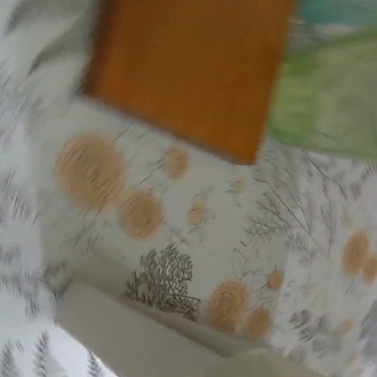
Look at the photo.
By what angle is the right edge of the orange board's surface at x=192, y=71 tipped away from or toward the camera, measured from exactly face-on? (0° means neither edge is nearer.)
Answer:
Away by 40°
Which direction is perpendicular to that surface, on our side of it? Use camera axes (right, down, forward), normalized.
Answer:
x=0.63, y=0.09, z=-0.77
